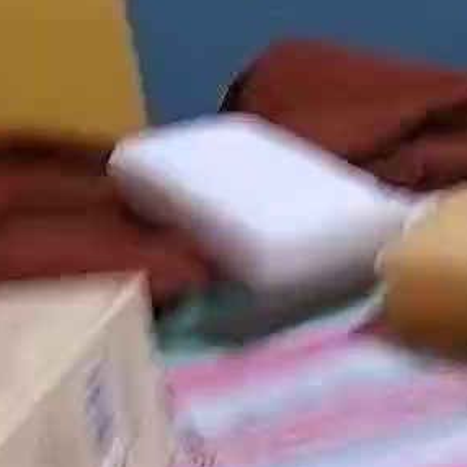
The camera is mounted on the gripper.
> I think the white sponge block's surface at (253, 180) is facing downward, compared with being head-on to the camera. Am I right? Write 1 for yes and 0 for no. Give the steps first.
Normal (right, down, forward): (0.01, -0.88, -0.47)
Result: 0
